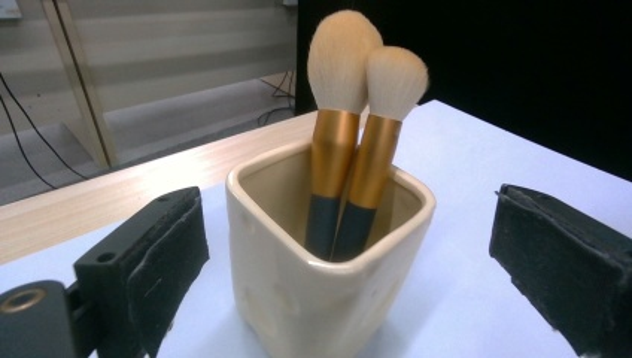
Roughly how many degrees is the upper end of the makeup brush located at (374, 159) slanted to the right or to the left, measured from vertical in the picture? 16° to the right.
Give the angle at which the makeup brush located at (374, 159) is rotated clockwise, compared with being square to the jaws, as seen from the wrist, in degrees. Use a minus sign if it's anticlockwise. 14
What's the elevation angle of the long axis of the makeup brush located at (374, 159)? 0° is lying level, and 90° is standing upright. 65°.
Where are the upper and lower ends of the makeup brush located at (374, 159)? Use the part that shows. (407, 49) and (343, 263)
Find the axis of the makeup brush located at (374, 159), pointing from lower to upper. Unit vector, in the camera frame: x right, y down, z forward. x=0.24, y=-0.94, z=-0.23
